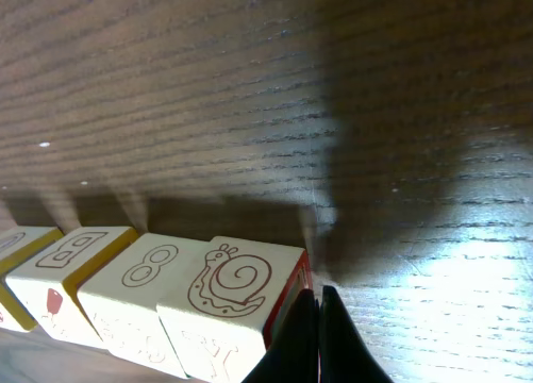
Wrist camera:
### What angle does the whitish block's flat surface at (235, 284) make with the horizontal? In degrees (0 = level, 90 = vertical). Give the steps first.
Normal (right, down, forward): [-0.22, -0.83, -0.51]
Up: [-0.43, 0.49, -0.75]
Result: 86 degrees

